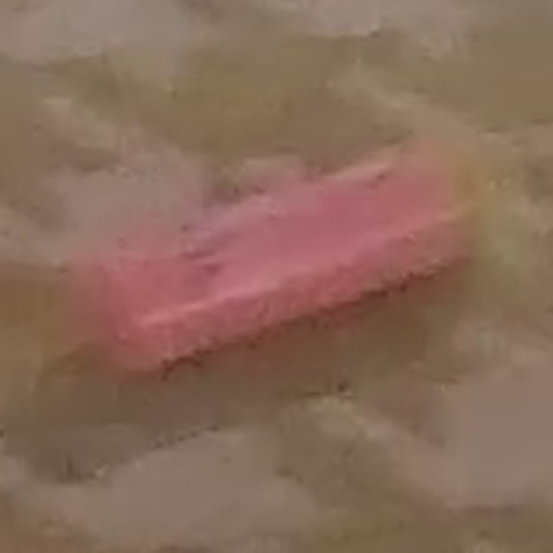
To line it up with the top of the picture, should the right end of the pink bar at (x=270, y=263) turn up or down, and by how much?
turn it 18° down
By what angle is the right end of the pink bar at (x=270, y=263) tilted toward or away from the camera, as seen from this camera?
31° away from the camera
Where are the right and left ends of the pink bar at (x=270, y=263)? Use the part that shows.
(x=466, y=199) and (x=74, y=327)
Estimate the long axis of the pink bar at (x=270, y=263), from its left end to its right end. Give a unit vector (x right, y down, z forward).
x=0.82, y=-0.27, z=0.50
